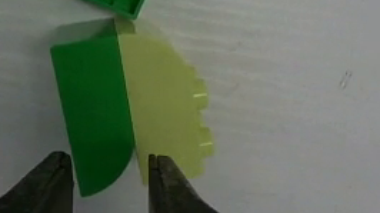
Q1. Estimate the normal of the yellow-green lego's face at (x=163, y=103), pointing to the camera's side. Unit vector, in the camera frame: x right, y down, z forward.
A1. x=0.22, y=0.28, z=-0.93

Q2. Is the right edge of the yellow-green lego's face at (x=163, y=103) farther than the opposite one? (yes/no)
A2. Yes.

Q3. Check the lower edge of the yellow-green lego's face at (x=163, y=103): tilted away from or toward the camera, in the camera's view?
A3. Away.

